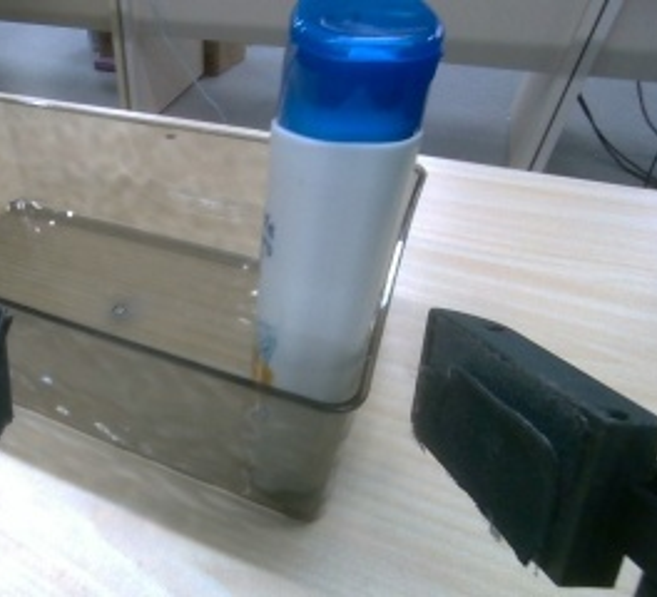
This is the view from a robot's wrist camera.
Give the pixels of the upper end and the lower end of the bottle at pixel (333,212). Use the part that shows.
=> (365,1) and (304,398)
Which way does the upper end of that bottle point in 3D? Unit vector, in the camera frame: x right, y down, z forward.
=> [0.12, -0.77, -0.63]
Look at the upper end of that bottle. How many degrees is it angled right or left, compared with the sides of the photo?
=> right by 9 degrees
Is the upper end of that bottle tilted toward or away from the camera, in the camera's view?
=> toward
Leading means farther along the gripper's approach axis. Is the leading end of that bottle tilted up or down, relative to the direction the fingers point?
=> down
